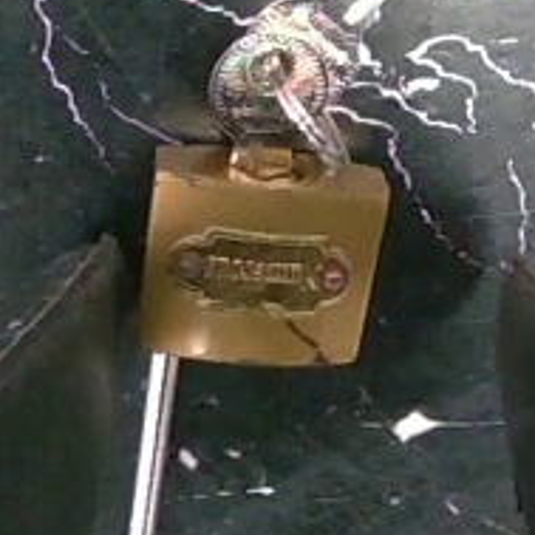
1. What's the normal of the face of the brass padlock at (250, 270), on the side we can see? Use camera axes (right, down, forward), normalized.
x=-0.04, y=0.42, z=-0.91
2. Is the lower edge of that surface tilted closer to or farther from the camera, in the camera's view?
Farther.
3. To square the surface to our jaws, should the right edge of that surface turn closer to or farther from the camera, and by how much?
Turn it 1 deg closer to the camera.
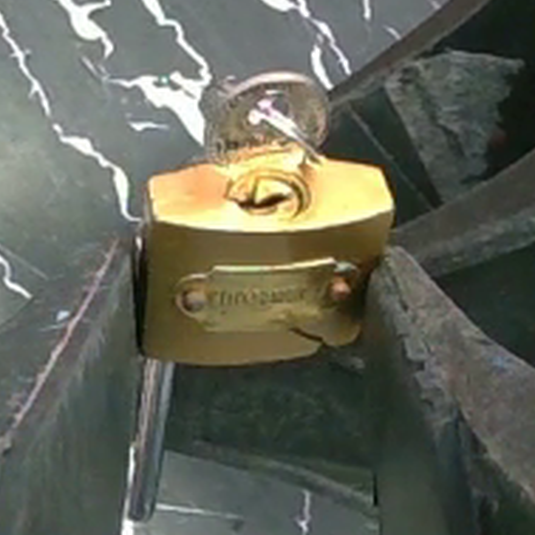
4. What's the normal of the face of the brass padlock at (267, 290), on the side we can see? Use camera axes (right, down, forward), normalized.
x=0.17, y=0.64, z=-0.75
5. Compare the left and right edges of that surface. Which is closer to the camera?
Left.
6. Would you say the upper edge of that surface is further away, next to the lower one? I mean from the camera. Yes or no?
No.
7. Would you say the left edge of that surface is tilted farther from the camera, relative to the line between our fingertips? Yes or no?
No.
